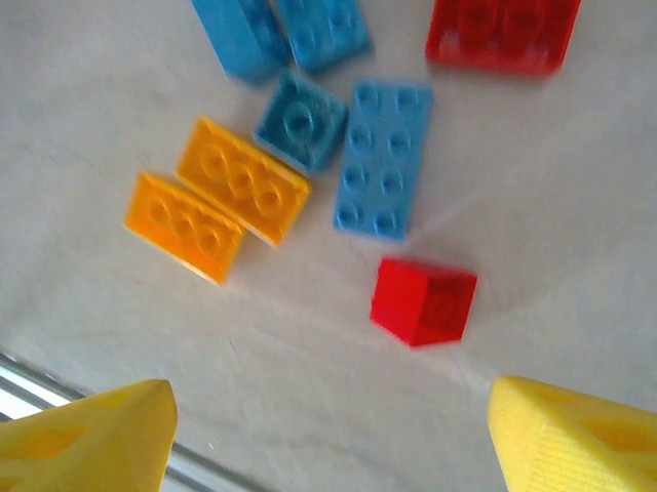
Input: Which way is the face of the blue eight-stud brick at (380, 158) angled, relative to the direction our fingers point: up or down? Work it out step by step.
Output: Normal (right, down, forward): x=-0.17, y=0.16, z=-0.97
Fingers: x=-0.01, y=-0.44, z=0.90
Result: up
